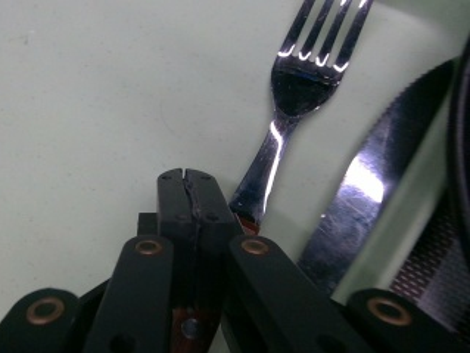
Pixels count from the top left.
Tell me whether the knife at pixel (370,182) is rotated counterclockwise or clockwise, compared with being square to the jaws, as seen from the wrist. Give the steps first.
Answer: Ends: upper (442,59); lower (310,284)
Axis, lower to upper (right, down, forward): [0.51, -0.83, 0.20]
Fingers: [-0.23, -0.31, 0.92]
Result: CW.
